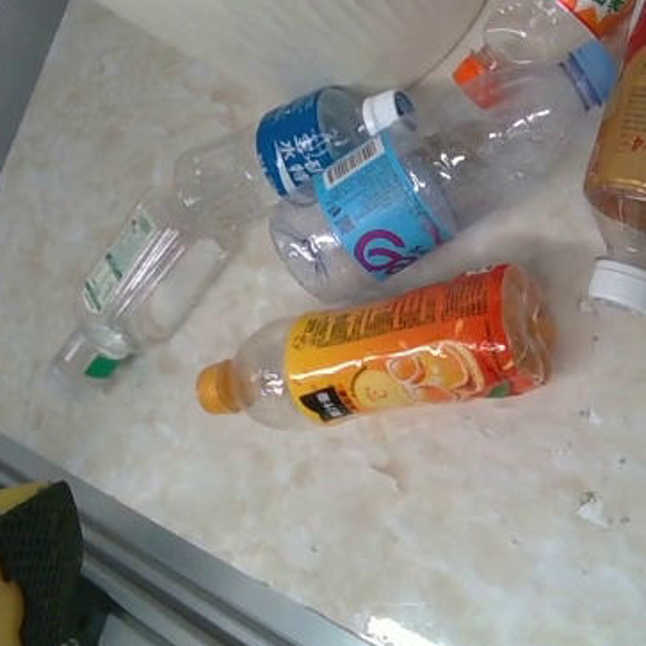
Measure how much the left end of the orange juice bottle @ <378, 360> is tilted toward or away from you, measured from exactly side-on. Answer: 34° away from me
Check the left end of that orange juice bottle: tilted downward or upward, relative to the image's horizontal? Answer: Downward
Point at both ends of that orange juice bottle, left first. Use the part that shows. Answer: <198, 397> and <552, 322>
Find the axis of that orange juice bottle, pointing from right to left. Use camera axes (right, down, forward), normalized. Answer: x=-0.79, y=0.20, z=0.58
